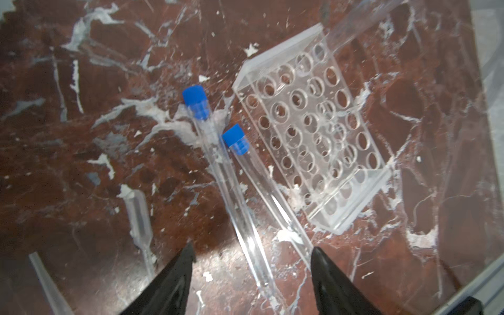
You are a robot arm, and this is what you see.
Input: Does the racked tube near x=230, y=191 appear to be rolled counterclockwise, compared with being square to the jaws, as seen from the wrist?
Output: yes
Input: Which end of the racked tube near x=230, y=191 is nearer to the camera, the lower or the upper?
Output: upper
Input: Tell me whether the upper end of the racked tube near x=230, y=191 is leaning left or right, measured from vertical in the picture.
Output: left
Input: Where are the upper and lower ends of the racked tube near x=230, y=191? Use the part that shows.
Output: x=190, y=87 and x=277, y=313
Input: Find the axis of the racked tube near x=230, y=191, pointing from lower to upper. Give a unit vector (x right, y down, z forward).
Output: x=-0.36, y=-0.93, z=-0.10
